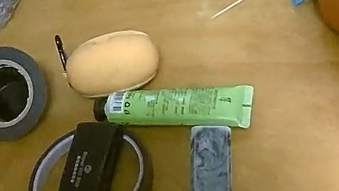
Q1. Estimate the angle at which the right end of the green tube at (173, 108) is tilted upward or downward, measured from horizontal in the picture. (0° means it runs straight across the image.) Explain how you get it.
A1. Ends: right (253, 106); left (94, 110)
Result: upward by 1°

